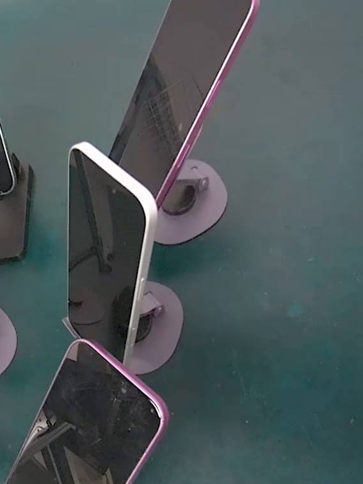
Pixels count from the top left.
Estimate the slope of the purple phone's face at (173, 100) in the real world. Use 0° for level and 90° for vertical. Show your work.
Normal (right, down, forward): x=-0.61, y=-0.04, z=-0.79
Up: x=-0.12, y=-0.55, z=-0.83
Result: 41 degrees
